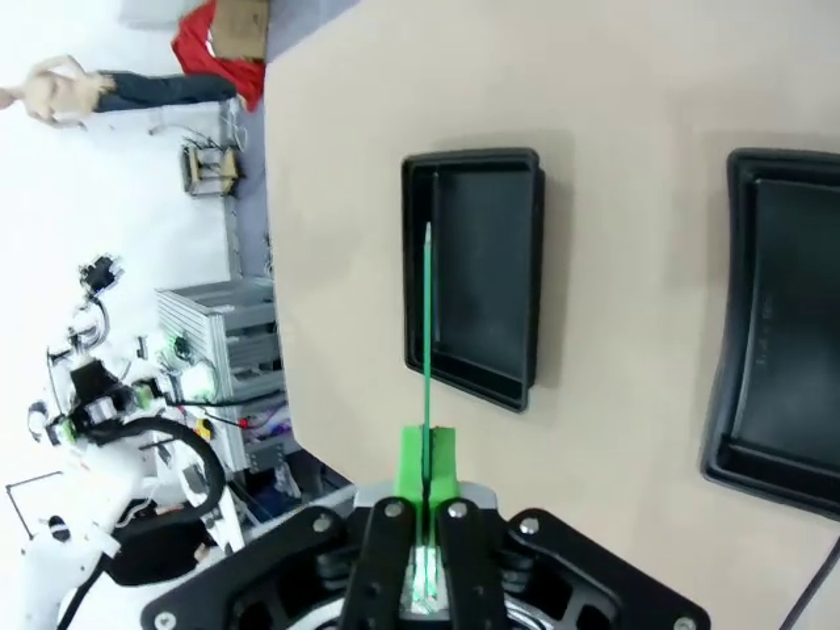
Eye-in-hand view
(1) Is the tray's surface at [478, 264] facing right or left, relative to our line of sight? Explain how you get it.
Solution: Normal (right, down, forward): [-0.73, 0.17, -0.66]
Result: left
